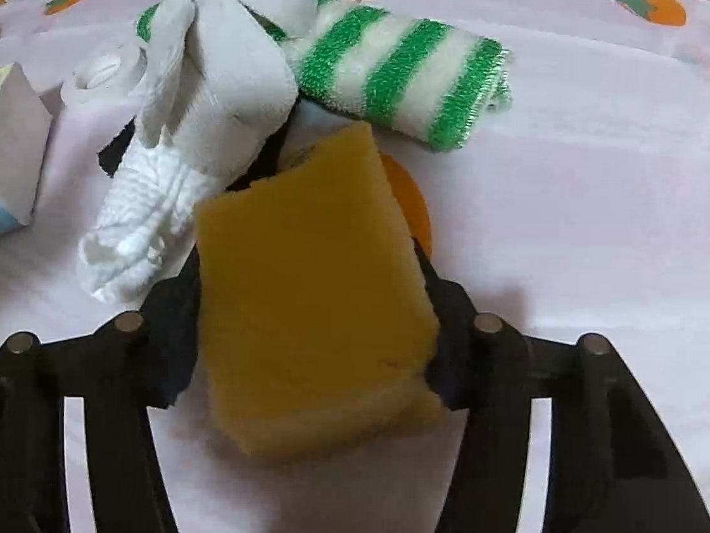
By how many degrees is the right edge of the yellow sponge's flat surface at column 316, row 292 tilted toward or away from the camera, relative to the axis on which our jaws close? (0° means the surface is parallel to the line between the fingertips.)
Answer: 12 deg toward
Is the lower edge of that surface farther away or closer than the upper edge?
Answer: Closer
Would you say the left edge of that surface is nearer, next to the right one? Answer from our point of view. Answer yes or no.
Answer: No
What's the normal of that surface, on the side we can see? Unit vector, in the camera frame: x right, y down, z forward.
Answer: x=-0.10, y=-0.37, z=-0.92
